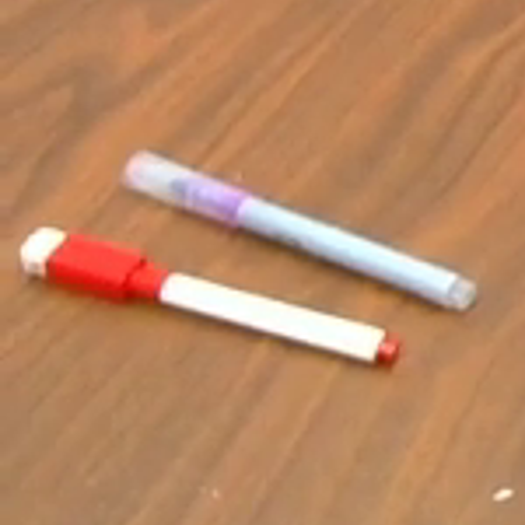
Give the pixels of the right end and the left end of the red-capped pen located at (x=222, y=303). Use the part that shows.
(x=397, y=353) and (x=22, y=248)

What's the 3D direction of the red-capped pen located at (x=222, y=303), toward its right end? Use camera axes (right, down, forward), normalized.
x=0.90, y=0.33, z=-0.29

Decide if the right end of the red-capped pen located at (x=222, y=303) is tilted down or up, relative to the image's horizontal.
down

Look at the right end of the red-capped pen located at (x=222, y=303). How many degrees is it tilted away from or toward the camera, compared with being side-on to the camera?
toward by 18°

